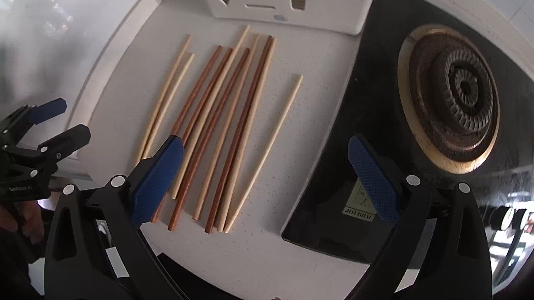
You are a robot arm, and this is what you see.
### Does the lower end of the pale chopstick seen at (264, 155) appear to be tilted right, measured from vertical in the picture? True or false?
false

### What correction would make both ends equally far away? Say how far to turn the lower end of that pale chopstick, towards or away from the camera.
0°

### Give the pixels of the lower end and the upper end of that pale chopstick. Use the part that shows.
(225, 232) and (301, 75)

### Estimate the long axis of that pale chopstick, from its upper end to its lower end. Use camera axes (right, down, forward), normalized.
(-0.42, 0.91, -0.03)

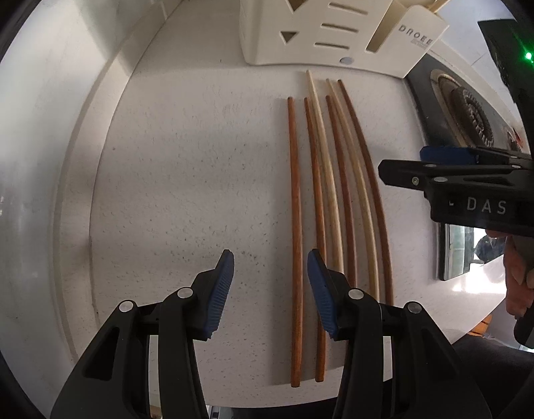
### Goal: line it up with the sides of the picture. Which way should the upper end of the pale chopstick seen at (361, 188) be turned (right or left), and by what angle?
turn it 12° right

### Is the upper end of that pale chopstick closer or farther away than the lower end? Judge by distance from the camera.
farther away

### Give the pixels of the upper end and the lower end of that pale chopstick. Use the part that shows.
(328, 79) and (375, 300)

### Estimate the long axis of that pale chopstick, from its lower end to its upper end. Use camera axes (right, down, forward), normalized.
(-0.13, -0.98, 0.15)

